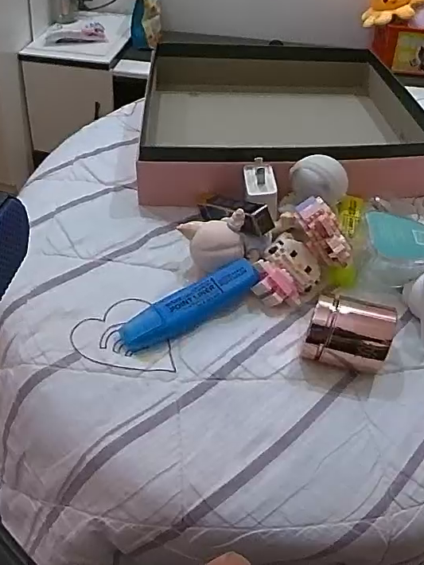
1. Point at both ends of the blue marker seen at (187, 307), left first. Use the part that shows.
(117, 344) and (255, 268)
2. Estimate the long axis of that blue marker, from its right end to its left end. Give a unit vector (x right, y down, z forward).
x=-0.80, y=0.47, z=-0.36
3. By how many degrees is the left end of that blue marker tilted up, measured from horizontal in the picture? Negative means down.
-29
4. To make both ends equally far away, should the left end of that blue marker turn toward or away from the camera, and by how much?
turn it 18 degrees away from the camera
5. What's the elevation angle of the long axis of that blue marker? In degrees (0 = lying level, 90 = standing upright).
3 degrees
